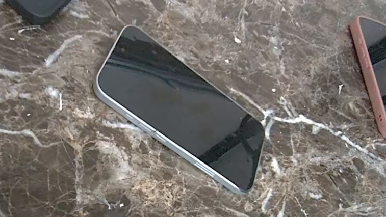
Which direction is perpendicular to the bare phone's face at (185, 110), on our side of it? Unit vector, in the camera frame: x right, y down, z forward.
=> [0.55, -0.47, -0.70]
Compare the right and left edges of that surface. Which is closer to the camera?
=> Left.
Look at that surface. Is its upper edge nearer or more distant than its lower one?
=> More distant.
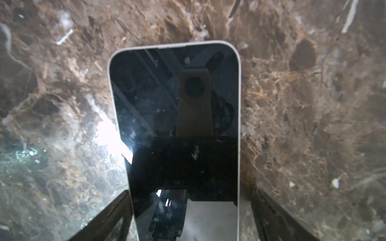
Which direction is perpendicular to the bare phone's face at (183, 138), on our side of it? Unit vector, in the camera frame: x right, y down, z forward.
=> [-0.01, 0.19, -0.98]
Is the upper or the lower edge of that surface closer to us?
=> Upper.
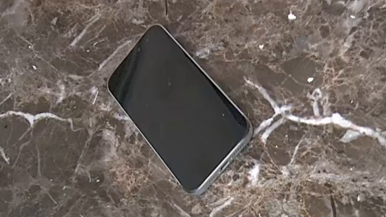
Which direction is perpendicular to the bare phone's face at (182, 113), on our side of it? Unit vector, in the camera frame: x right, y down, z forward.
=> [-0.55, -0.47, -0.69]
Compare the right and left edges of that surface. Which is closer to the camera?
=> Right.
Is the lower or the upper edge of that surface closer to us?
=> Lower.
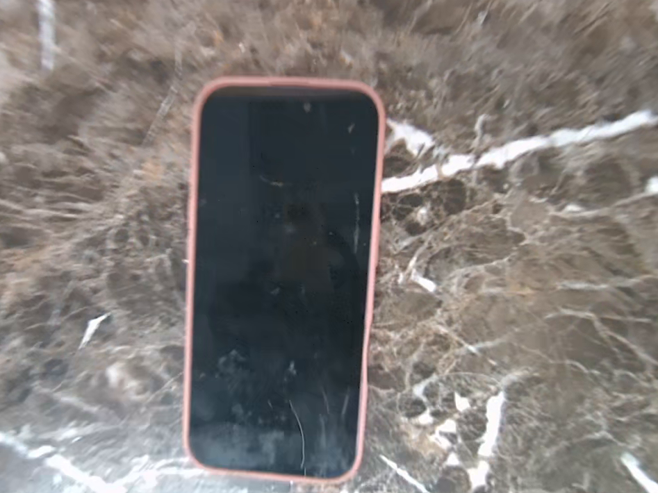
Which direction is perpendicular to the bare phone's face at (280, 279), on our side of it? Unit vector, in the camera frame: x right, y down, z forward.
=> [0.05, 0.06, -1.00]
